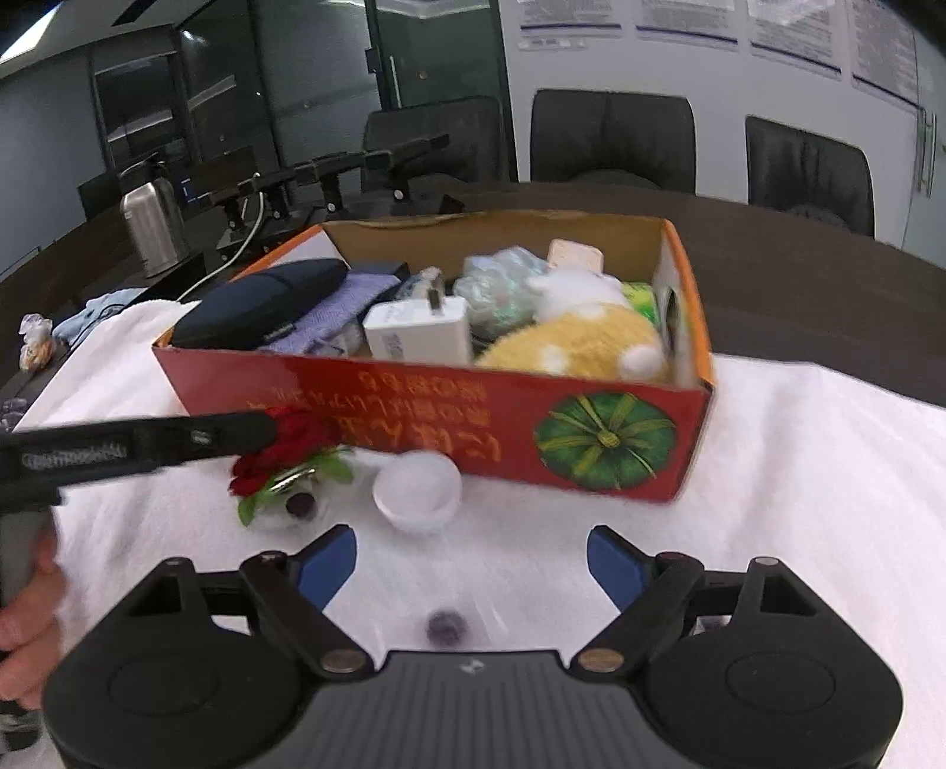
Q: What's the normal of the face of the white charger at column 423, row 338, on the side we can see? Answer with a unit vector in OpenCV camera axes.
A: x=-0.09, y=0.63, z=-0.77
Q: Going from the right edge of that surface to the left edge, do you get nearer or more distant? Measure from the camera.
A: More distant.
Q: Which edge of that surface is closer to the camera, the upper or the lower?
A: Upper.
